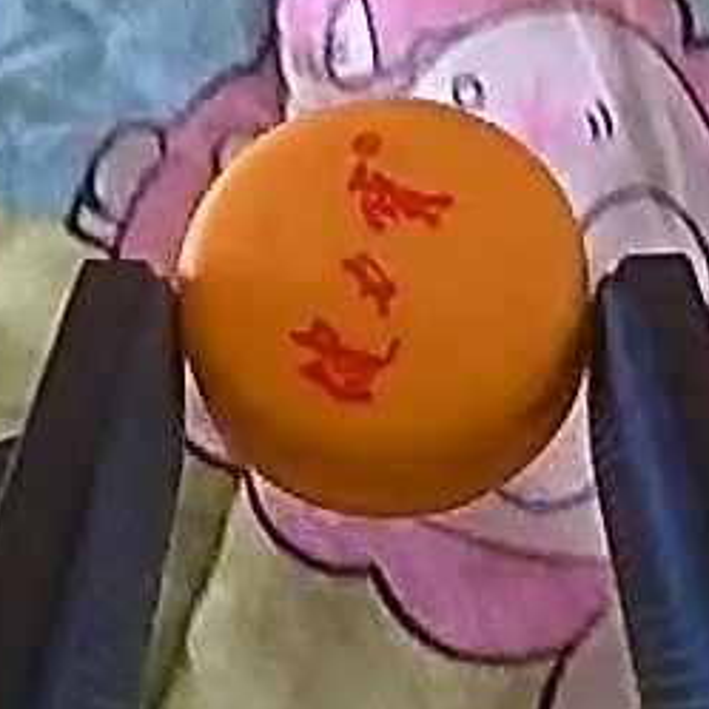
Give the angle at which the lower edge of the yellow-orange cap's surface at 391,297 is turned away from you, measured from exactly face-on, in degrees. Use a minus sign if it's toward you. -21
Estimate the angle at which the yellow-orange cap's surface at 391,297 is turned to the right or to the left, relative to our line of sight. 4 degrees left
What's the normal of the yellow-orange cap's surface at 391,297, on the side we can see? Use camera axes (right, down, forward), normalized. x=-0.08, y=-0.33, z=-0.94
